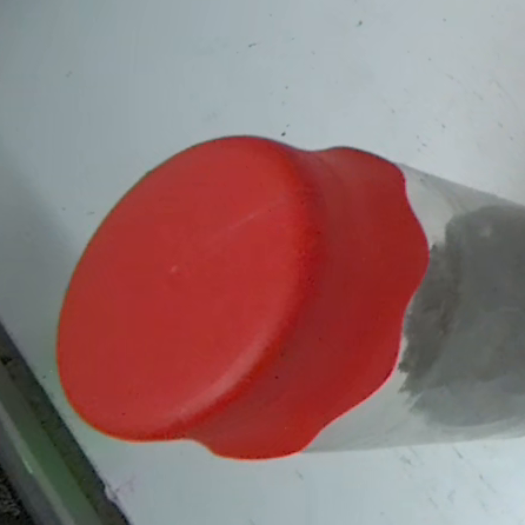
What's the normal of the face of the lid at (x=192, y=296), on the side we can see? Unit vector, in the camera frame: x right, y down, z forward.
(-0.72, -0.20, -0.66)
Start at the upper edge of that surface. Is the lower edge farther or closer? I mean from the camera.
Closer
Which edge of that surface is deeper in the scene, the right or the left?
Left
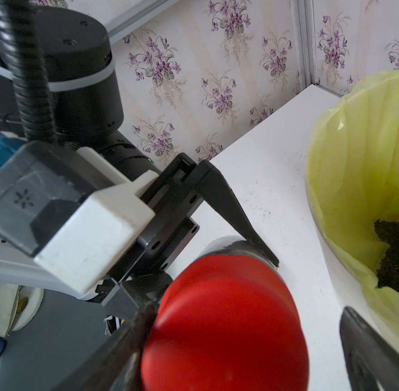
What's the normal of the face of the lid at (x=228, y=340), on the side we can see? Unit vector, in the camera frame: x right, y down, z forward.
(-0.15, -0.14, -0.98)
